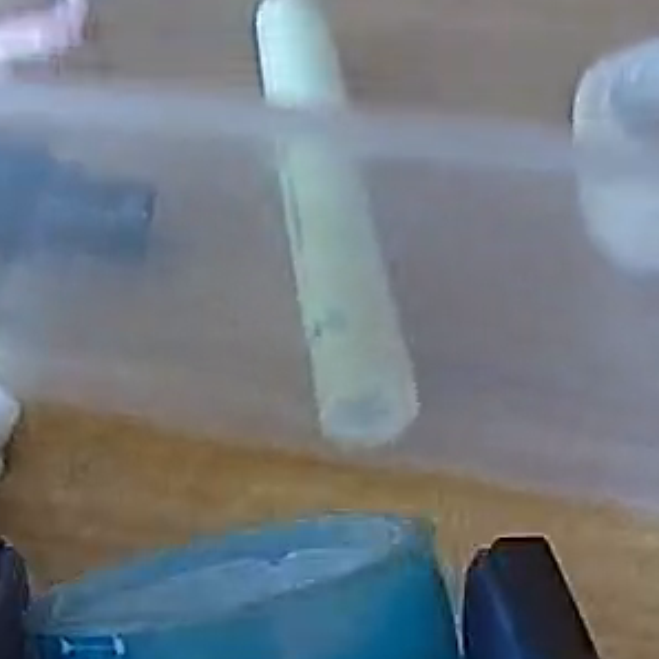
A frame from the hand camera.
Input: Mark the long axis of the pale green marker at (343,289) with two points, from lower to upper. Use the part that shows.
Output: (376,446) and (310,131)
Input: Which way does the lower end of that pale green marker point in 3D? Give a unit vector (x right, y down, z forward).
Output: [0.14, 0.61, 0.78]
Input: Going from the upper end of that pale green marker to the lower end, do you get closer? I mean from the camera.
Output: No
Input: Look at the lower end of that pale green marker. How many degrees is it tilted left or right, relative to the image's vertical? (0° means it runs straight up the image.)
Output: Right by 12 deg
